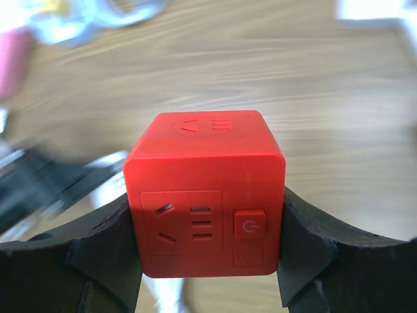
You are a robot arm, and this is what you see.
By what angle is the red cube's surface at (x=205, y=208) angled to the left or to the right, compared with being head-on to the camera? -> 4 deg to the left.
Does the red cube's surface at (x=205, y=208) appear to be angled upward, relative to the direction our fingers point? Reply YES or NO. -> YES
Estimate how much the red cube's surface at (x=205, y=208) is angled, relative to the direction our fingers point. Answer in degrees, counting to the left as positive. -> 1
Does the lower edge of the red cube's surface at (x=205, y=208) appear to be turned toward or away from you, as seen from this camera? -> Away from me.
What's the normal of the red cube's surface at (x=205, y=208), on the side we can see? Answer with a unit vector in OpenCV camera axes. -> [-0.05, 0.38, -0.92]
